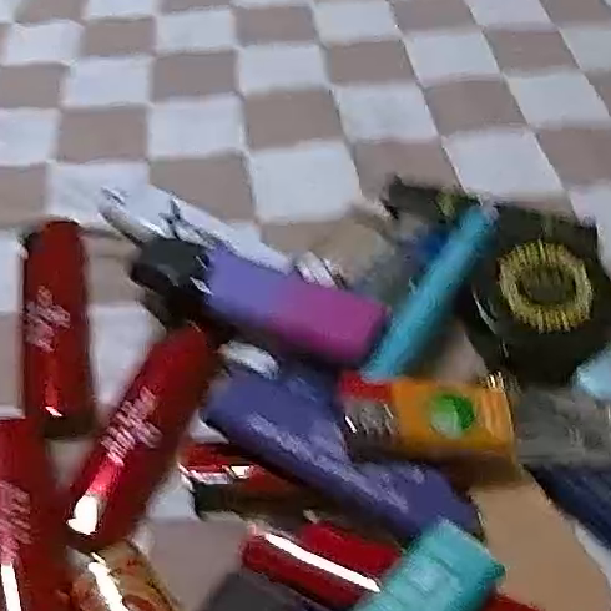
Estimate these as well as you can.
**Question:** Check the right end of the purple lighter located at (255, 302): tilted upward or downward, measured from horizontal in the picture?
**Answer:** down

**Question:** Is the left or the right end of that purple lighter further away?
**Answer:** left

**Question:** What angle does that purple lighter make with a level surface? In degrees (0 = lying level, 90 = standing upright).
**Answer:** 2 degrees

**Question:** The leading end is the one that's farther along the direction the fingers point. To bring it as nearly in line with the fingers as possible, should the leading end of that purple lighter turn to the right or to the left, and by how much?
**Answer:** turn it right by 67 degrees

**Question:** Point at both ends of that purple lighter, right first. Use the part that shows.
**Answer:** (375, 346) and (135, 256)

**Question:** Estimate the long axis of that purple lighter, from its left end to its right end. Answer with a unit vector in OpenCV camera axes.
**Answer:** x=0.90, y=0.33, z=-0.30

